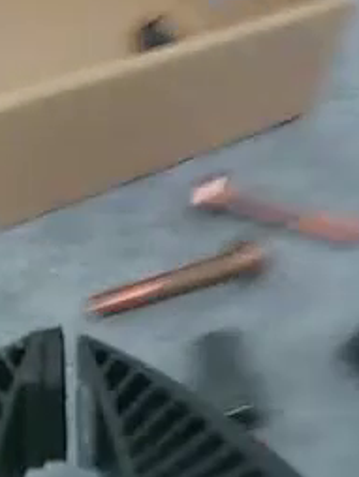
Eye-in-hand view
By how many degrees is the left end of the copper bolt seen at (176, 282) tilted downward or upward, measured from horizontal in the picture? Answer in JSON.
{"direction": "down", "degrees": 18}

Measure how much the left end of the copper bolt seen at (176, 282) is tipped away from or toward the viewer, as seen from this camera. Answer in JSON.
{"direction": "toward", "degrees": 21}

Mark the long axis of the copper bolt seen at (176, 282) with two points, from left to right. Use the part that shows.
(87, 310) and (266, 253)

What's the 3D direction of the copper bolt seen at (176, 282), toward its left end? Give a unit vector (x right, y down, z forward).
[-0.89, 0.27, -0.36]

